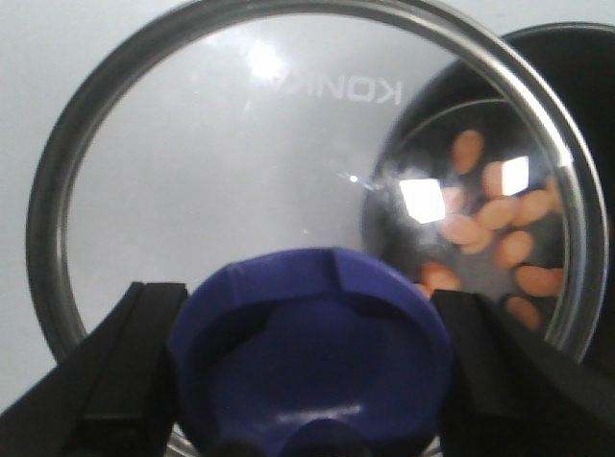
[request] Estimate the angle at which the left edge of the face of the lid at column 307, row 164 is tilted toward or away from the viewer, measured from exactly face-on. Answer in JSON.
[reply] {"direction": "away", "degrees": 2}
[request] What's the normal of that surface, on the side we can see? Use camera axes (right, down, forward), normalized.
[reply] [-0.04, 0.00, -1.00]
